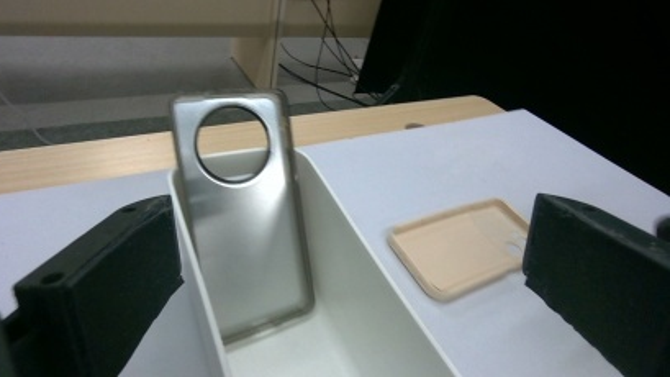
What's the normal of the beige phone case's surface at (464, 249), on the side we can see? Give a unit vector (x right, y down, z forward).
[0.21, -0.74, -0.65]

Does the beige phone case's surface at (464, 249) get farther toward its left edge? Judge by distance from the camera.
No

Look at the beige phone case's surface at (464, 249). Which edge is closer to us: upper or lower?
The lower edge

